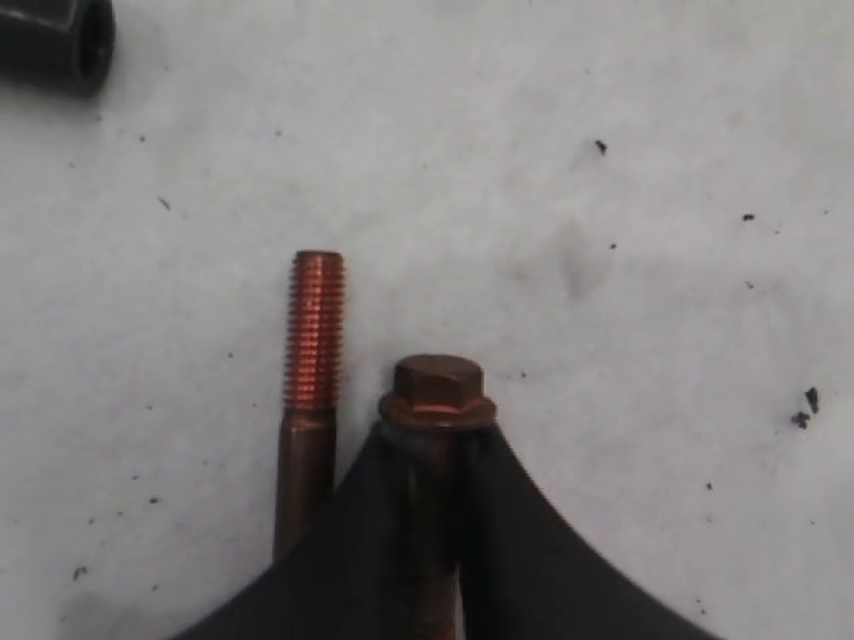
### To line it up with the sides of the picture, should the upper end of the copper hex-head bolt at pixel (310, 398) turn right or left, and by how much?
Turn it 5 degrees left.

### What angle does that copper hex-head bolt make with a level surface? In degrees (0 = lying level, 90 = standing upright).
5 degrees.

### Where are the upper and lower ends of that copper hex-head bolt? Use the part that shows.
(321, 251) and (297, 558)

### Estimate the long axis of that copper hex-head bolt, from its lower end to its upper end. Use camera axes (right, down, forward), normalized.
x=0.08, y=-1.00, z=-0.04

